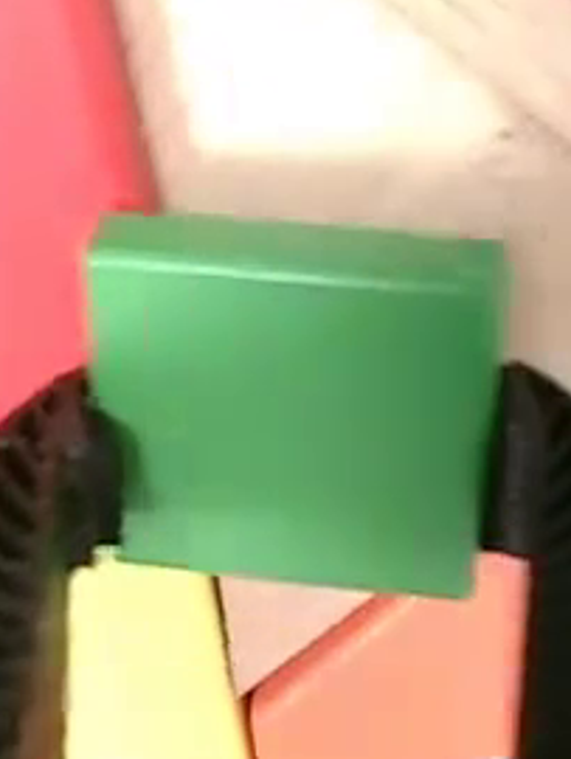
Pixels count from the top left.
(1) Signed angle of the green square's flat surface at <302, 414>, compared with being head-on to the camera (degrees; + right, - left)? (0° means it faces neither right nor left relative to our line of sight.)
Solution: -2
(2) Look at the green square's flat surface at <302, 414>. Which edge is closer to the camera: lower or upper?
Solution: The upper edge
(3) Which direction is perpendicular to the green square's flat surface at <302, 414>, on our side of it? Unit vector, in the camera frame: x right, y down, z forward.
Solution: x=-0.04, y=0.58, z=-0.81
